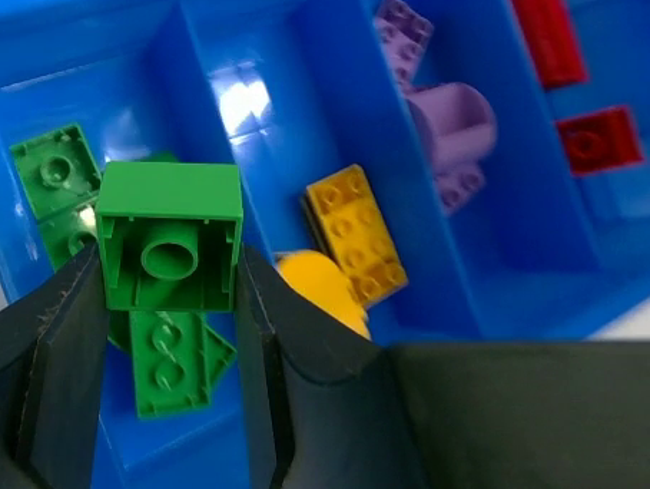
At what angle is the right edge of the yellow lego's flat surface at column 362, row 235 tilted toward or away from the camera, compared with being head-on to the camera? 30° away from the camera
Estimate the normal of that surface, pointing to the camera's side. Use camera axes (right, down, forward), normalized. x=0.45, y=-0.02, z=-0.89
